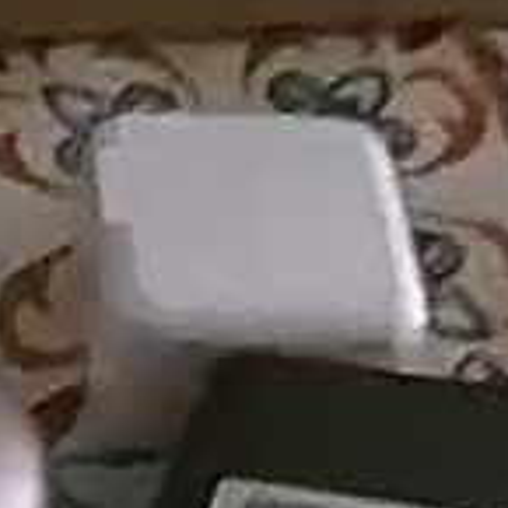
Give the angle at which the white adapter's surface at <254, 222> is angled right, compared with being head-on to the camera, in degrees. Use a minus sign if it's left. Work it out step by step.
Normal (right, down, forward): [0.15, -0.71, -0.69]
Result: 12

